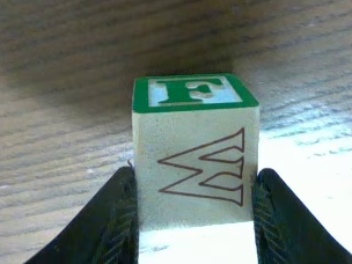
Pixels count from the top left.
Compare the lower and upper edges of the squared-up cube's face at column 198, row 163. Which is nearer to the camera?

Upper

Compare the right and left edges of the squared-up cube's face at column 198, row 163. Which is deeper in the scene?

Right

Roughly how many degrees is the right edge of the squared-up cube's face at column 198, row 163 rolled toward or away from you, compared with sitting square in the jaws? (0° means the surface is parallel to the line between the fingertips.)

7° away

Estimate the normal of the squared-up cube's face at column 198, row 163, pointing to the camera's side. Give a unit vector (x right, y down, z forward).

[0.08, 0.29, -0.95]

